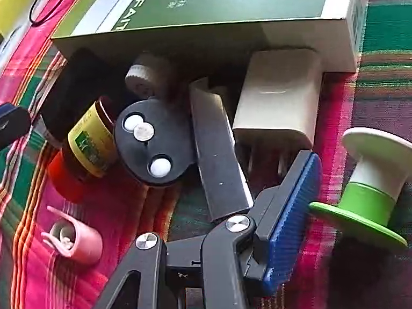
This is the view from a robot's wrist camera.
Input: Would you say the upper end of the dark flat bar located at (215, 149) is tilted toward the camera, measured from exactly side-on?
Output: no
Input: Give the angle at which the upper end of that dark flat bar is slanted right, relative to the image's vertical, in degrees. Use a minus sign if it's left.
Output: -13
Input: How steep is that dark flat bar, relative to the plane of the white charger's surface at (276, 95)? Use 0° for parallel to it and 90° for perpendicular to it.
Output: 3 deg
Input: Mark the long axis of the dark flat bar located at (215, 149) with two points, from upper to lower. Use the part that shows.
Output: (202, 80) and (233, 216)
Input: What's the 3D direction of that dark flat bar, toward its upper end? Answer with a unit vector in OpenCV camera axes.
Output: [-0.16, -0.81, 0.56]
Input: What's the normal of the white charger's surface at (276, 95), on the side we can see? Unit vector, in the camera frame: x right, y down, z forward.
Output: [-0.49, -0.38, -0.78]
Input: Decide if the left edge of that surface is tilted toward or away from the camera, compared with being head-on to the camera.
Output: away
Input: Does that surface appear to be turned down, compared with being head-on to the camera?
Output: no
